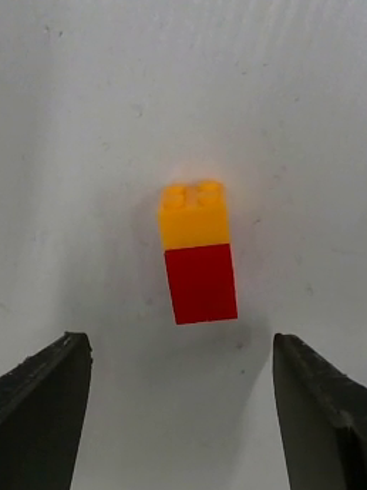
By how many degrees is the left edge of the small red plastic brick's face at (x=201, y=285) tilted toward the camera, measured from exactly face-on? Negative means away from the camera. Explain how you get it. Normal (right, down, forward): (-0.02, 0.42, -0.91)
Result: 0
